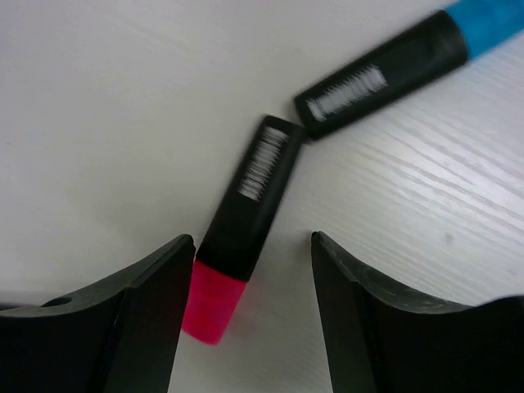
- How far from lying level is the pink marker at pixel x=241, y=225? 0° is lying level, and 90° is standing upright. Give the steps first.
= Ends: upper x=285, y=120; lower x=194, y=338
Axis, lower to upper (right, down, forward): [0.39, -0.92, 0.02]
Up: [-0.13, -0.02, -0.99]
Result: 3 degrees
